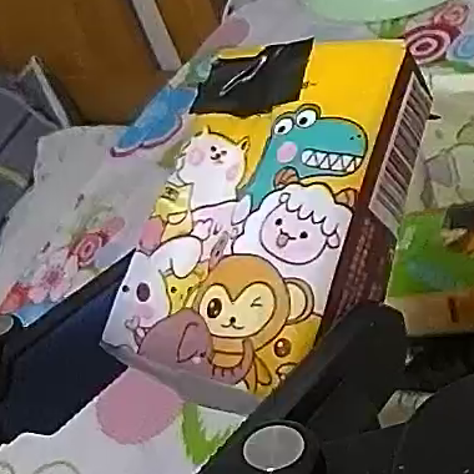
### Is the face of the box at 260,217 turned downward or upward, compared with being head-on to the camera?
Upward

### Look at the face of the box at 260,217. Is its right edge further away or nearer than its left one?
Nearer

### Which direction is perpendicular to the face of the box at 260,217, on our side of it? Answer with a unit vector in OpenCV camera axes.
x=-0.53, y=-0.41, z=-0.74

